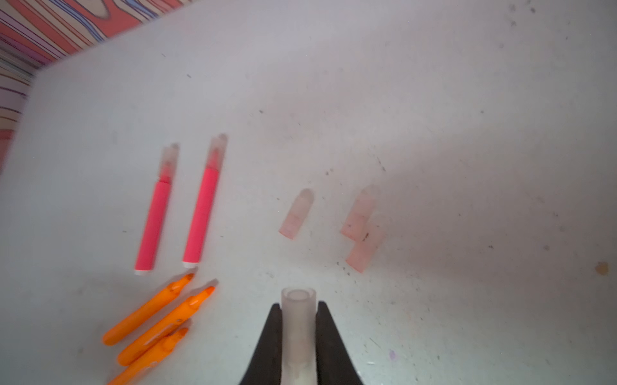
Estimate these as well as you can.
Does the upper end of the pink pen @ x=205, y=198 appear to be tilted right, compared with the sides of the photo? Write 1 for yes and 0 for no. 1
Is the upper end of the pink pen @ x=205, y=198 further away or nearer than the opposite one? Further away.
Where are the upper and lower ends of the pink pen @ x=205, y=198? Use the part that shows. x=221, y=133 and x=189, y=268
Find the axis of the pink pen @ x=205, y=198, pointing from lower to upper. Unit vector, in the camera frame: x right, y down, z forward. [0.11, -0.96, 0.27]
